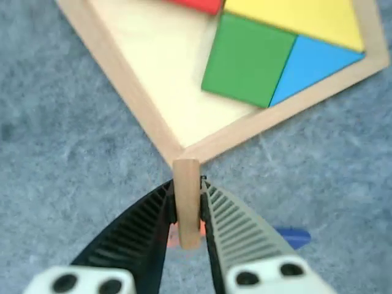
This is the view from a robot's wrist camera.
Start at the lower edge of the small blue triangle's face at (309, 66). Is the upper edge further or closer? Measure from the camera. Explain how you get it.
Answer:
Normal (right, down, forward): [-0.02, 0.42, -0.91]
Result: Closer.
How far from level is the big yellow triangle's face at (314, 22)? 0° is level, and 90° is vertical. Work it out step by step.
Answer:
Normal (right, down, forward): [0.00, 0.40, -0.92]
Up: [-0.03, 0.40, -0.91]
Result: 2 deg.
